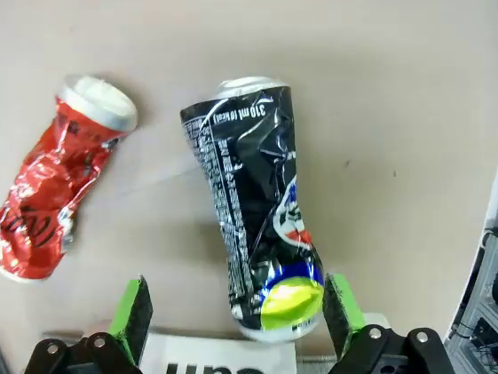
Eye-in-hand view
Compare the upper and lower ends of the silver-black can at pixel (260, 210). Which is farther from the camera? the lower end
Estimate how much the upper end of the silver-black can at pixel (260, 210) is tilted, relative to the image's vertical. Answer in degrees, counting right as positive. -12
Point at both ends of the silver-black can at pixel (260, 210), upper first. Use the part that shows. (230, 80) and (285, 341)
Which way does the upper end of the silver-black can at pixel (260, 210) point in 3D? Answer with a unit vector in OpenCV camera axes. [-0.21, -0.94, -0.27]
